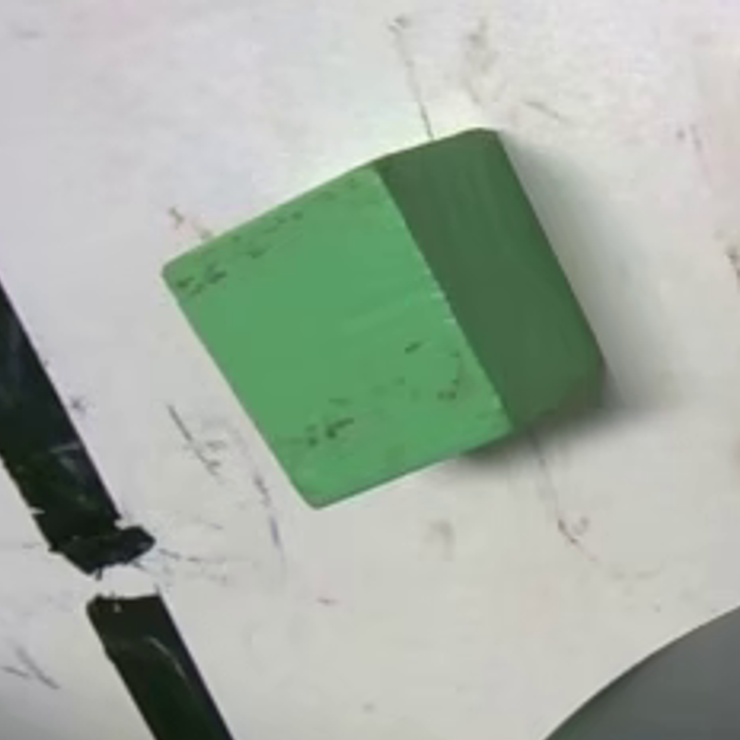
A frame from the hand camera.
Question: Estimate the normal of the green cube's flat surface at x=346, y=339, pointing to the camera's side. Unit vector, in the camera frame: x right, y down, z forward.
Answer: [-0.42, 0.28, -0.86]

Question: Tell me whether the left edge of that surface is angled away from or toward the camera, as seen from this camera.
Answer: away

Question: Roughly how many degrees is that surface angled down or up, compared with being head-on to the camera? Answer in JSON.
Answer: {"direction": "down", "degrees": 17}

